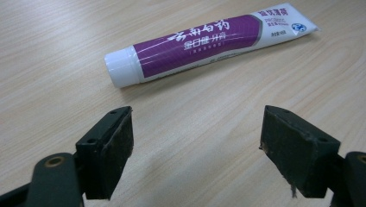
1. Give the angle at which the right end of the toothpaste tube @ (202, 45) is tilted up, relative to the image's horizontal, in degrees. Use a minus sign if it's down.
18
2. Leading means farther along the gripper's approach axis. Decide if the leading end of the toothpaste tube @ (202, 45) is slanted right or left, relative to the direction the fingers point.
right
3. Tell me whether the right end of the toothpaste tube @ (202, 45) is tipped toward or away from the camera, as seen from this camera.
away
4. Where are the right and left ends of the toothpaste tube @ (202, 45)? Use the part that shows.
(315, 9) and (109, 74)
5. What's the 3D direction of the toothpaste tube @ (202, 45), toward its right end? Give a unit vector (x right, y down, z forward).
[0.90, -0.36, 0.26]
